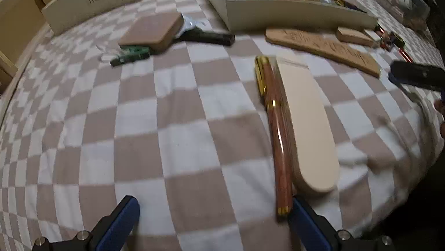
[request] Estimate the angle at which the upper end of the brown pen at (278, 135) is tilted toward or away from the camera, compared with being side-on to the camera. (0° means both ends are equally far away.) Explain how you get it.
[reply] Ends: upper (260, 55); lower (286, 217)
Axis, lower to upper (right, down, forward): [-0.01, -0.87, 0.50]
Result: Away from the camera by 31 degrees.
